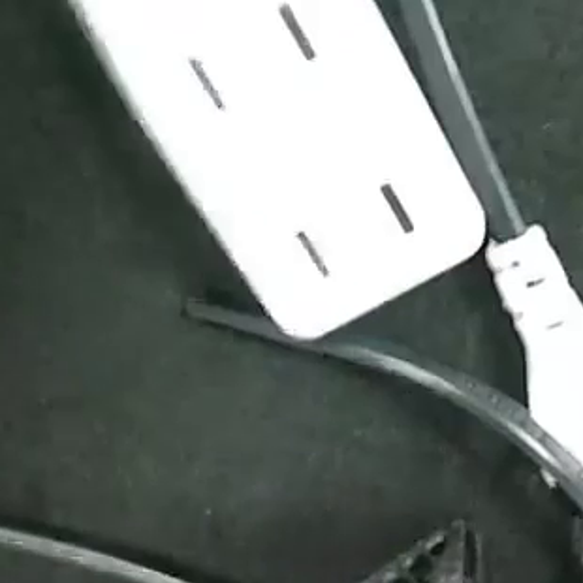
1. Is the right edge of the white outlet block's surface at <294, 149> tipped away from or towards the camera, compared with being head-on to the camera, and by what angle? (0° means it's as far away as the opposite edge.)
Towards by 2°.
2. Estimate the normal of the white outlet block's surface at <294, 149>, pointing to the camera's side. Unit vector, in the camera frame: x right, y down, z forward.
x=-0.04, y=0.18, z=-0.98
